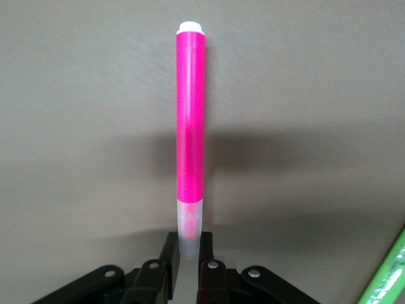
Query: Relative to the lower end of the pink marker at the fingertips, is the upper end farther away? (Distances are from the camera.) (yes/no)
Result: No.
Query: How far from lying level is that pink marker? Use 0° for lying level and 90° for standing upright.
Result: 4°.
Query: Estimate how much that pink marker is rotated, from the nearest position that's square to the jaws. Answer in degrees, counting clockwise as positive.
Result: 3
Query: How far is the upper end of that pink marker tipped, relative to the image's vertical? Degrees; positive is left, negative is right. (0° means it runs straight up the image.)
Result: -1
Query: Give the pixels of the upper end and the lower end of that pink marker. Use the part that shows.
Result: (191,21) and (188,258)
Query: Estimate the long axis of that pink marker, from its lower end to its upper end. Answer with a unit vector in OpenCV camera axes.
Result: [0.03, -0.96, -0.28]
